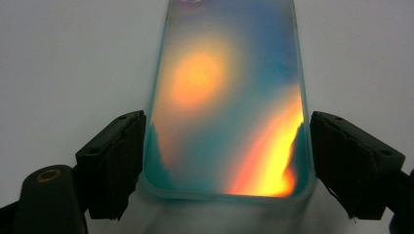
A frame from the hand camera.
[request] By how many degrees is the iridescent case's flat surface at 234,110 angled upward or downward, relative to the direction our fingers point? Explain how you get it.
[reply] Normal (right, down, forward): (-0.04, -0.36, -0.93)
Fingers: (0.00, -0.30, 0.95)
Result: 39° upward
